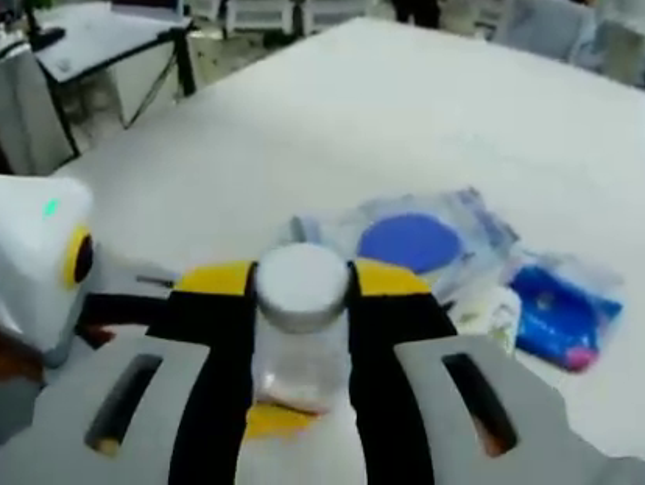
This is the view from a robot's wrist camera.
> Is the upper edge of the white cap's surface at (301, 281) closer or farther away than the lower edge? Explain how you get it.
Normal (right, down, forward): (0.09, -0.59, -0.80)
Result: Farther away.
